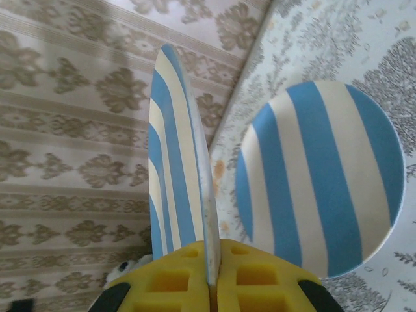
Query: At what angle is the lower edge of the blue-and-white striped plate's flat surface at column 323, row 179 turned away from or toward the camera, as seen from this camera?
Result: 5 degrees toward.
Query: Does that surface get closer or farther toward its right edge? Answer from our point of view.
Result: Closer.
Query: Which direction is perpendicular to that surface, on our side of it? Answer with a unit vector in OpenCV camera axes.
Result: (-0.85, -0.13, -0.50)
